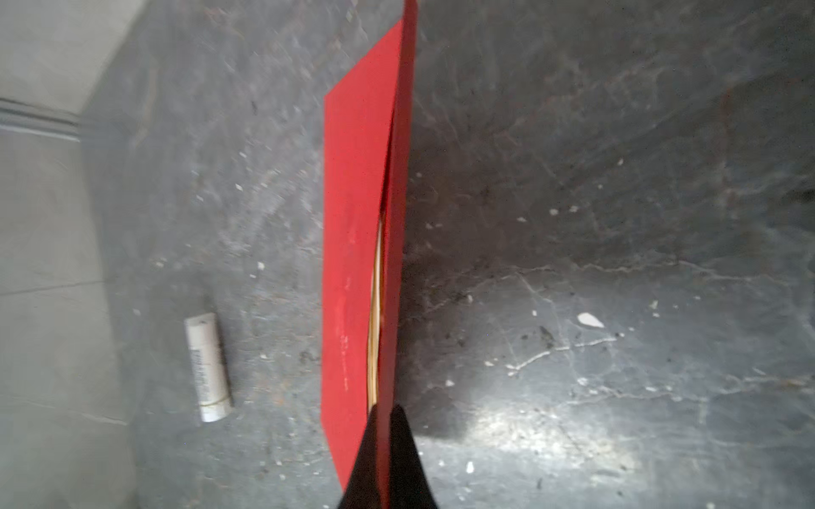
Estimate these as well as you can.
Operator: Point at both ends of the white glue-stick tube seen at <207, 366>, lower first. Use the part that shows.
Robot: <218, 419> and <197, 315>
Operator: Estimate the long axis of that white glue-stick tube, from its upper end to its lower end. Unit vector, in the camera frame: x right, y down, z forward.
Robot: [0.19, 0.98, 0.03]
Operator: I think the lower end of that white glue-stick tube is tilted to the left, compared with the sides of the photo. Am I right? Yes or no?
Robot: no
